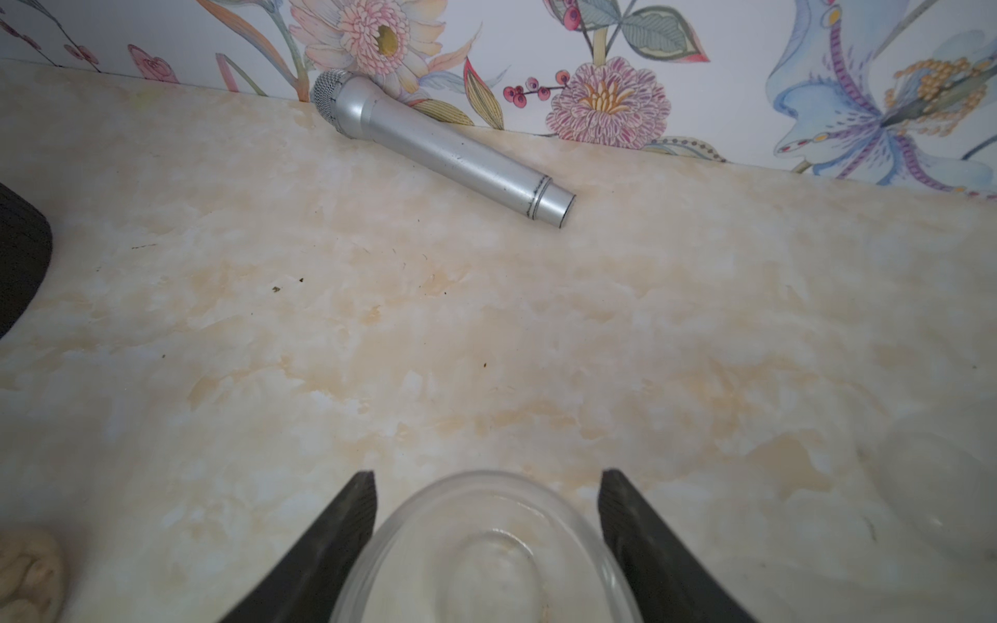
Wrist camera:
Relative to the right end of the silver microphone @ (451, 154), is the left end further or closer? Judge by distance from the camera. further
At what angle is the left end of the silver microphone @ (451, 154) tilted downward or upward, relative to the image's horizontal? 28 deg up
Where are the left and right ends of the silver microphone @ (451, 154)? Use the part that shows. (313, 81) and (566, 215)
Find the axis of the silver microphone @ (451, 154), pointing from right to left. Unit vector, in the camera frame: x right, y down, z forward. x=-0.85, y=-0.50, z=0.17
